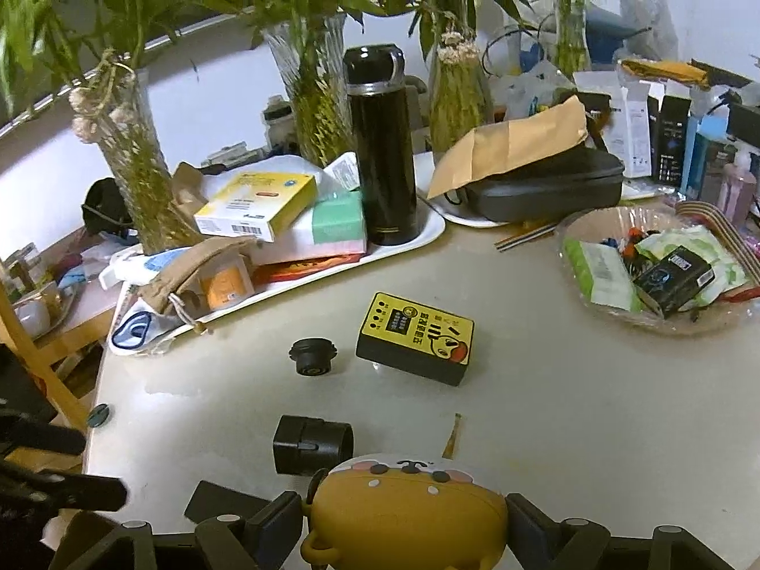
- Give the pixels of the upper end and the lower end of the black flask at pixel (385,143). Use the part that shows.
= (375,43) and (395,245)
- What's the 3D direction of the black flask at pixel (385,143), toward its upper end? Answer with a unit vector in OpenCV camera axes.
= (-0.11, -0.82, -0.56)
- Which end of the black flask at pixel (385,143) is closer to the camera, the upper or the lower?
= the upper end
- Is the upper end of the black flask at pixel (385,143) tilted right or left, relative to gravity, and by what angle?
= 3° right
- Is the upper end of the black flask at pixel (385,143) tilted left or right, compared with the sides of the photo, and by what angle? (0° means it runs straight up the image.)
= 6° left
